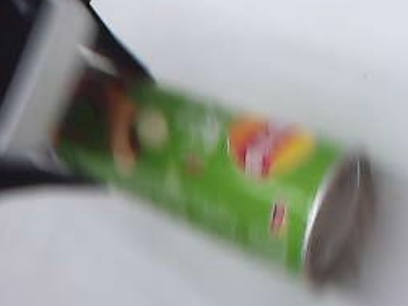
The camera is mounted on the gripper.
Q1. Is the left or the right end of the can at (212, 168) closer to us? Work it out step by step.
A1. Ends: right (356, 226); left (68, 109)
Axis, left to right (right, down, forward): x=0.77, y=0.31, z=-0.55
Result: right

